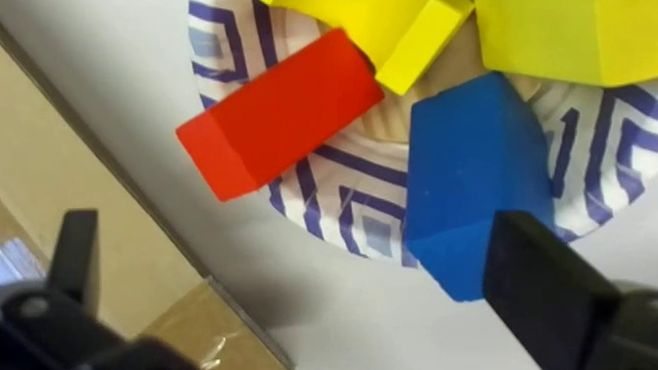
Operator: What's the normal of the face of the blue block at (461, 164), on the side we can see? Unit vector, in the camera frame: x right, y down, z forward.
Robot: (-0.46, -0.59, -0.66)
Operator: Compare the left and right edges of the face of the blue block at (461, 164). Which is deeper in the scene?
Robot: left
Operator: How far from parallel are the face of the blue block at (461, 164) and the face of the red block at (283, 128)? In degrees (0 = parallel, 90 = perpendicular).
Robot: 60°
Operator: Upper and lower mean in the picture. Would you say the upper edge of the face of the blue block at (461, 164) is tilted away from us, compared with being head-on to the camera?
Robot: yep
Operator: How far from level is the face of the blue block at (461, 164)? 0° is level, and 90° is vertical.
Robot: 57°
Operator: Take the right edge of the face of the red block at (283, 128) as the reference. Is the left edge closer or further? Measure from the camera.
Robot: closer
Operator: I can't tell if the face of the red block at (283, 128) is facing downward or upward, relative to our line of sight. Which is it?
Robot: up
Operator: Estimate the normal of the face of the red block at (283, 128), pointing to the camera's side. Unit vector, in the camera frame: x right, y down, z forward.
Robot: (0.44, -0.20, -0.87)
